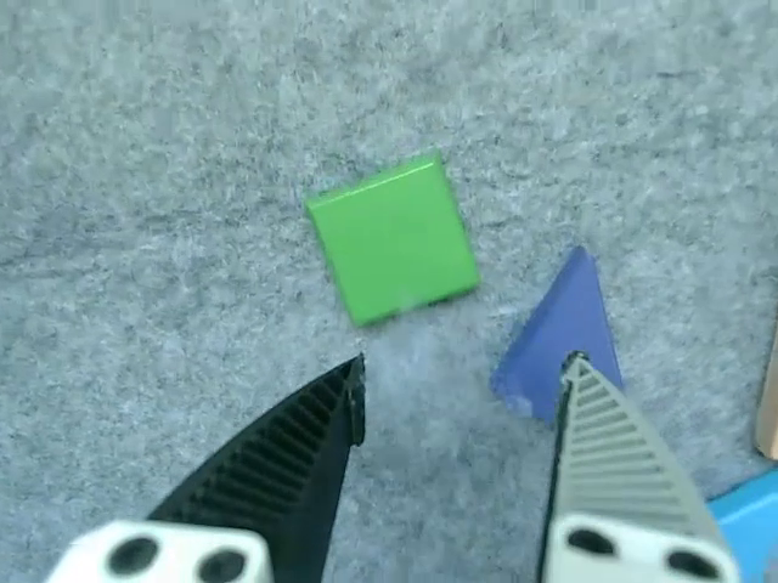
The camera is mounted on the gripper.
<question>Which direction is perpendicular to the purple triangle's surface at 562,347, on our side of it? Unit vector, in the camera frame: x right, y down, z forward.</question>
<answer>[-0.03, 0.32, -0.95]</answer>
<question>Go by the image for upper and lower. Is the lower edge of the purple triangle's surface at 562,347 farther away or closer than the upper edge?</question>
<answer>Farther away</answer>
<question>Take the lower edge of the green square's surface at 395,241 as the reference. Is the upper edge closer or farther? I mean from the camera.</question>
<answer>Closer</answer>
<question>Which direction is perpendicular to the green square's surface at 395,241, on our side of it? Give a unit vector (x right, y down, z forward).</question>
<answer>[-0.01, 0.32, -0.95]</answer>
